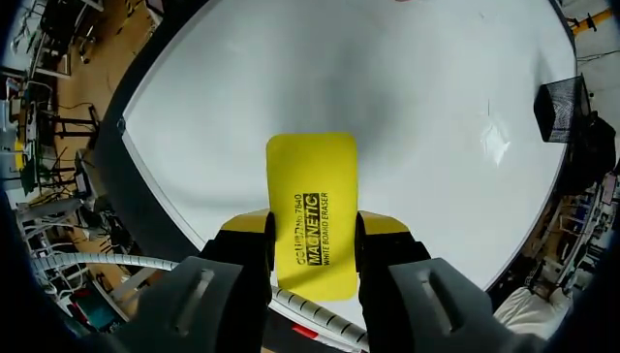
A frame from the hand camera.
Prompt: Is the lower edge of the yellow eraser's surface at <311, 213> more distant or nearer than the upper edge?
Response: more distant

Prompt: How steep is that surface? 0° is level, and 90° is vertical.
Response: 8°

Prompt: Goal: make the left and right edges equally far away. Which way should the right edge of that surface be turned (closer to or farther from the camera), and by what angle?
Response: turn it farther from the camera by 1°

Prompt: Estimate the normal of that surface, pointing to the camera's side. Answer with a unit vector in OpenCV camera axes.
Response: (-0.03, 0.08, -1.00)

